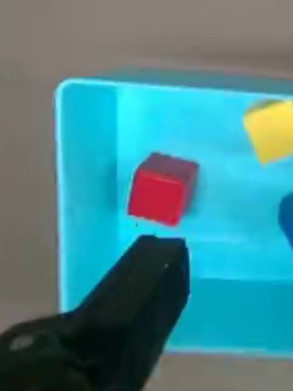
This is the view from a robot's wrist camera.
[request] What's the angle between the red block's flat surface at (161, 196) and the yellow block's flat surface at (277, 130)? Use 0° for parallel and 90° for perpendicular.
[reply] 1 degree
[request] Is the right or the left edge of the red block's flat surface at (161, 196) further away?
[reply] the left edge
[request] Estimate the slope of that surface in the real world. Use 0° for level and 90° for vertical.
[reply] 2 degrees
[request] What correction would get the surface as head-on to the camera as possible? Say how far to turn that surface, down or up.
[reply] turn it up by 26 degrees
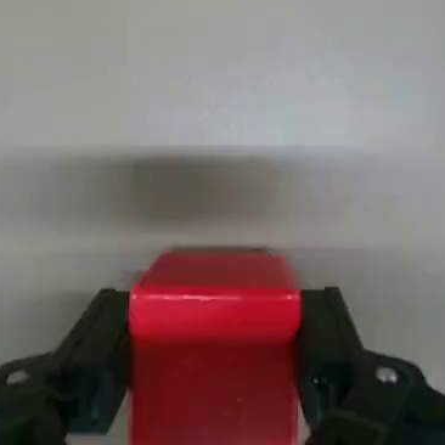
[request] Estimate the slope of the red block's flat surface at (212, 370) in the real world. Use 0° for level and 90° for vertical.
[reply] 5 degrees
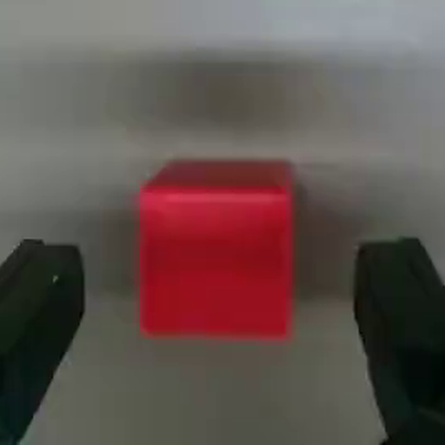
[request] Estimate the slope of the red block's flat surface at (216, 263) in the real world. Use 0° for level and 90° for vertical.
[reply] 0 degrees
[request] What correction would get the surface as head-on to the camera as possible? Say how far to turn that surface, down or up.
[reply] turn it up by 19 degrees
